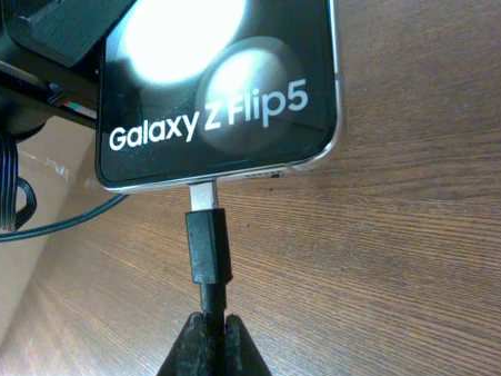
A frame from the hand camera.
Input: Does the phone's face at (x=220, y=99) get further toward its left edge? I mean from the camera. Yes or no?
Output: Yes
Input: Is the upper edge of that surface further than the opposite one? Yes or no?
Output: Yes
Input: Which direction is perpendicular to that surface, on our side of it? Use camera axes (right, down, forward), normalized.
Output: x=-0.41, y=-0.14, z=-0.90
